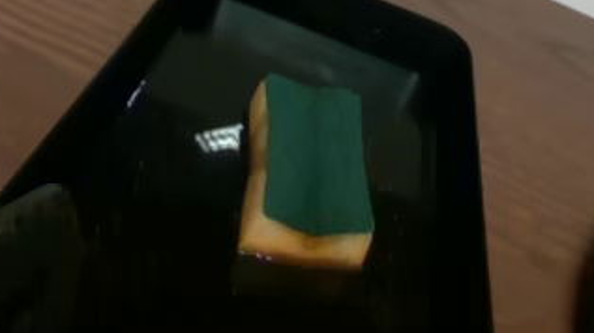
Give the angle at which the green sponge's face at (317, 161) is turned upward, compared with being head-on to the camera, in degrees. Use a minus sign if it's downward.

42

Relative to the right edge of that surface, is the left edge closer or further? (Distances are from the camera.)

Closer

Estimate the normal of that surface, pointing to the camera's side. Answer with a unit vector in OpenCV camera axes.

(0.30, -0.62, -0.72)

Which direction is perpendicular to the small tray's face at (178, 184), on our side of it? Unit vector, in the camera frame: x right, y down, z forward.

(0.30, -0.62, -0.72)

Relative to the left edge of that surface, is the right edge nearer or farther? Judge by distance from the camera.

Farther

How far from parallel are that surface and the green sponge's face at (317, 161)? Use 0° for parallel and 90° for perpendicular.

0 degrees

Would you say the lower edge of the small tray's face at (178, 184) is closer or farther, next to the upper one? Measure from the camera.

Closer

